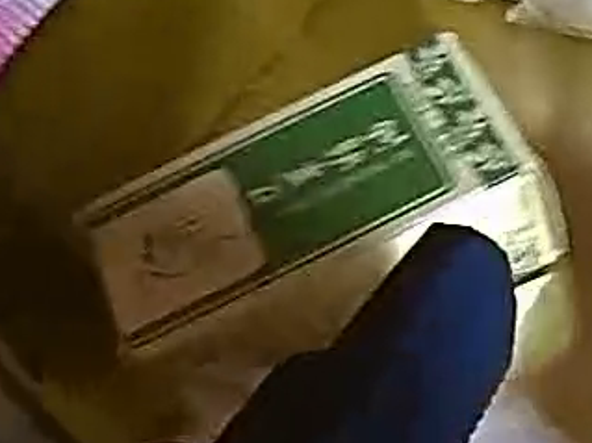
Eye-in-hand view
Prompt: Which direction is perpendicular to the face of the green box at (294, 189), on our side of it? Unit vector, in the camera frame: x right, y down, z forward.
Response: (-0.27, -0.51, -0.82)

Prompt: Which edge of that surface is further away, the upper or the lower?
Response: Upper

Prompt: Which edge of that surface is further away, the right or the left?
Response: Left

